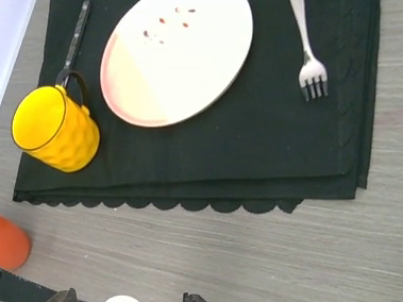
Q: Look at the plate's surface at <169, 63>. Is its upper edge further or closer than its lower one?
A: Further
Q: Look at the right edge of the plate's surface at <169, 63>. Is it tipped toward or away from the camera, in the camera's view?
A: Toward
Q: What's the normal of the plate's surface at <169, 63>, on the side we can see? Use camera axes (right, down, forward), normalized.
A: x=-0.33, y=-0.42, z=-0.85
